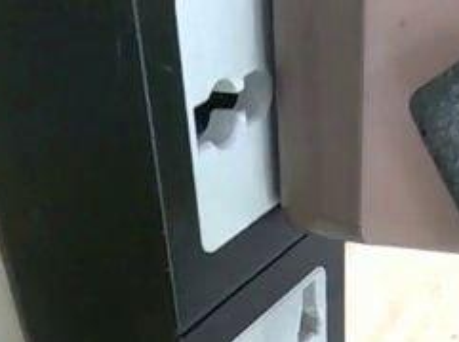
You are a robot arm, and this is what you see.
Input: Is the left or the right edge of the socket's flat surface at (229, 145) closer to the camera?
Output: Left
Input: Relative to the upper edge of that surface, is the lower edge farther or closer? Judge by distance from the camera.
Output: Farther
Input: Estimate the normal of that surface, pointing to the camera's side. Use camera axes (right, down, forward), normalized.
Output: [0.78, 0.12, -0.61]
